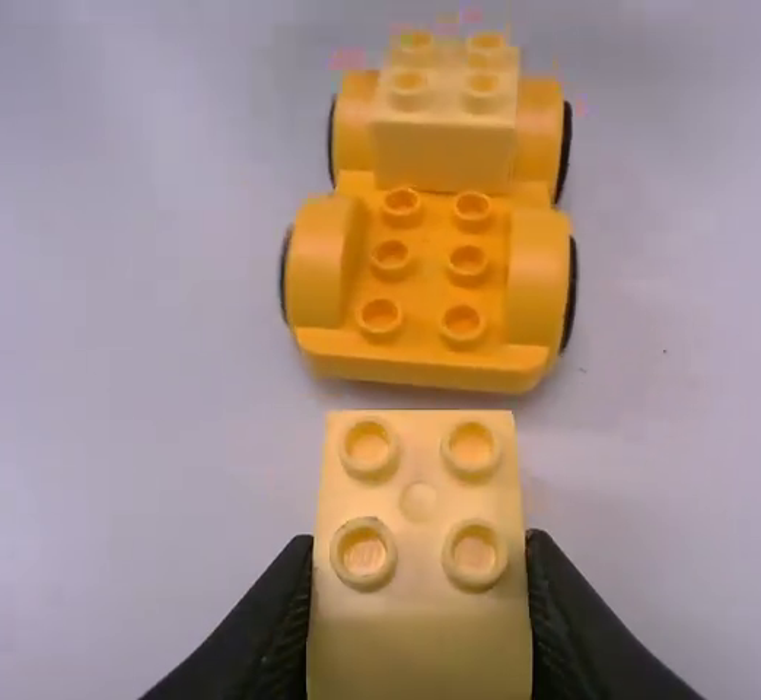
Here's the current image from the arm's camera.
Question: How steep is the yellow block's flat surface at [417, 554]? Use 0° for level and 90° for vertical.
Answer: 4°.

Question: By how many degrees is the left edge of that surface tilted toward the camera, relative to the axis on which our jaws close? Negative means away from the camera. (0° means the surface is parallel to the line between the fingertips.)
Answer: 1

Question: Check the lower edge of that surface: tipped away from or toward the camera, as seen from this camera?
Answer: Toward the camera.

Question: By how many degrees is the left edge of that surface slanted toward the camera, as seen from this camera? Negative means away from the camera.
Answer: 0

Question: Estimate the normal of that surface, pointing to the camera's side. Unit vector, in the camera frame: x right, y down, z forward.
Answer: x=-0.05, y=-0.50, z=-0.86

